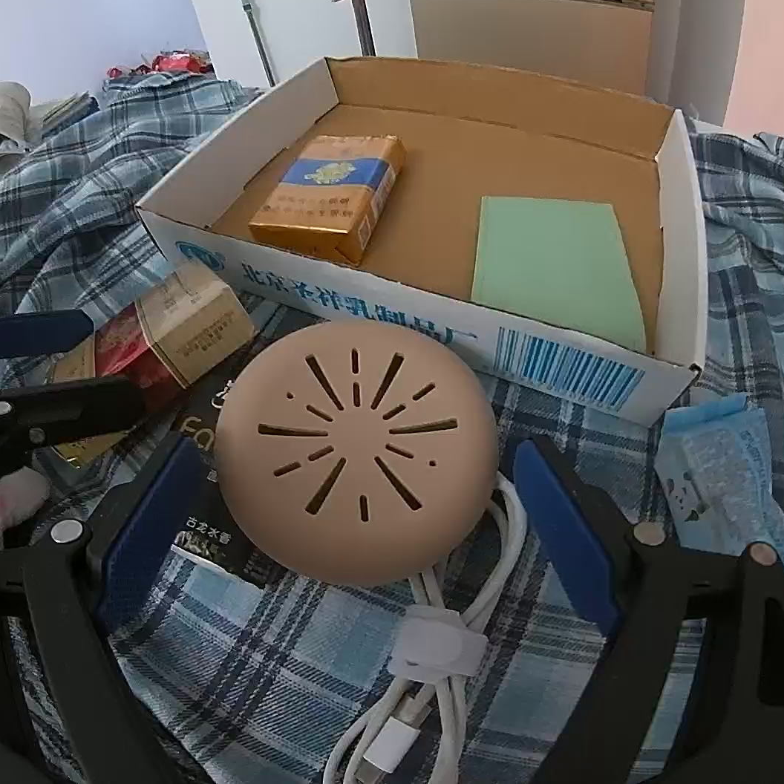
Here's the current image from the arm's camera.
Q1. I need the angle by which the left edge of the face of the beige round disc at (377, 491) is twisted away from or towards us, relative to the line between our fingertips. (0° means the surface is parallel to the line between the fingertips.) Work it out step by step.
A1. Normal (right, down, forward): [0.04, -0.48, -0.88]
Line between the fingertips: [1.00, 0.00, 0.09]
Result: away by 2°

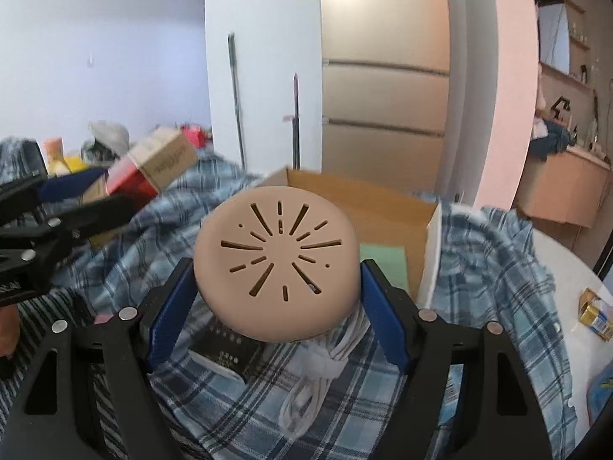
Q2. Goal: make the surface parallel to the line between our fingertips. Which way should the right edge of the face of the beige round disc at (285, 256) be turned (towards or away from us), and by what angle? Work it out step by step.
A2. Normal (right, down, forward): [0.13, -0.58, -0.80]
Line between the fingertips: [0.99, -0.01, 0.12]
Result: turn it towards us by 2°

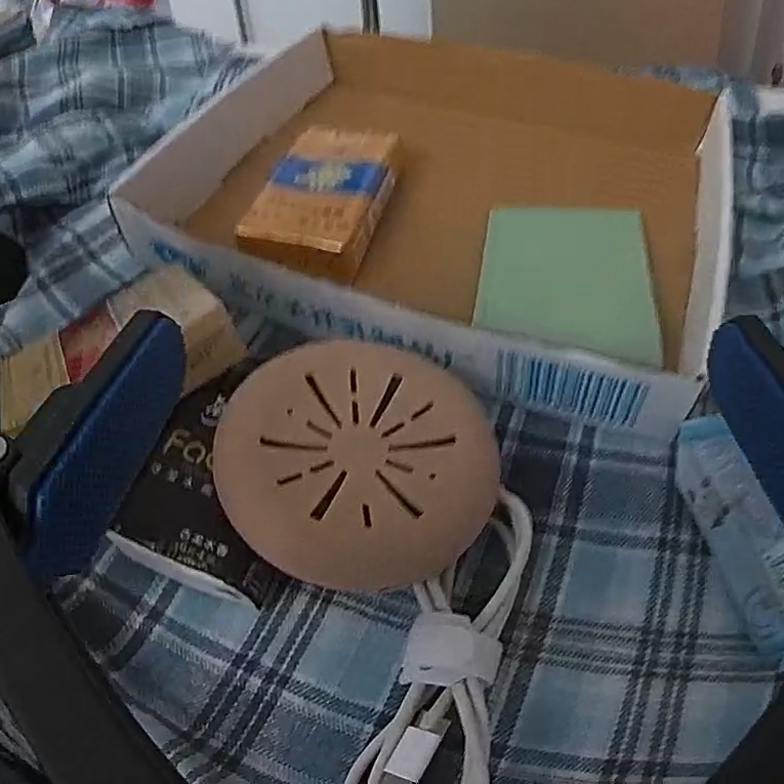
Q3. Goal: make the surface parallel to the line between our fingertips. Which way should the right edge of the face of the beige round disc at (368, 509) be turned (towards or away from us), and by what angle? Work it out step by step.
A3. Normal (right, down, forward): [0.08, -0.56, -0.82]
Line between the fingertips: [1.00, 0.02, -0.07]
Result: turn it towards us by 8°

